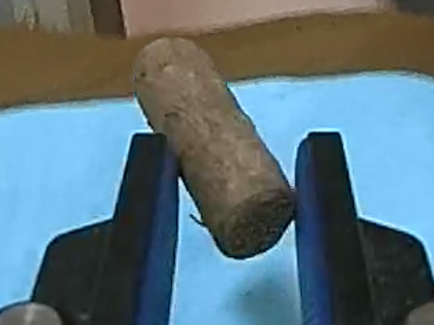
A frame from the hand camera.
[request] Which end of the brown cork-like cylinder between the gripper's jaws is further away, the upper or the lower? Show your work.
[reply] Ends: lower (x=275, y=245); upper (x=154, y=40)
Axis, upper to lower (right, down, forward): [0.43, 0.74, -0.52]
Result: upper
